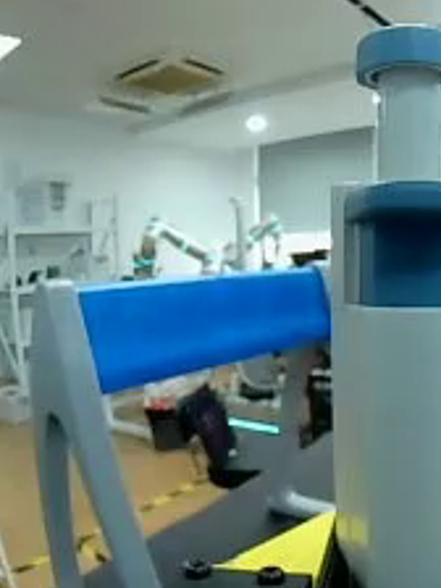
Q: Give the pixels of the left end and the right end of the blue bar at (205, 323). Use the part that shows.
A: (84, 341) and (328, 306)
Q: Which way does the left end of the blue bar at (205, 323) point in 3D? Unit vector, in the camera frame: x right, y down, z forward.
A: [-0.73, 0.07, -0.68]
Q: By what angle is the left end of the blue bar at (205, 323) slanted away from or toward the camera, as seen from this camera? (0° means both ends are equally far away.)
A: Toward by 43°.
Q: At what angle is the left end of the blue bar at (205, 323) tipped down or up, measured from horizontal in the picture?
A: Down by 8°.
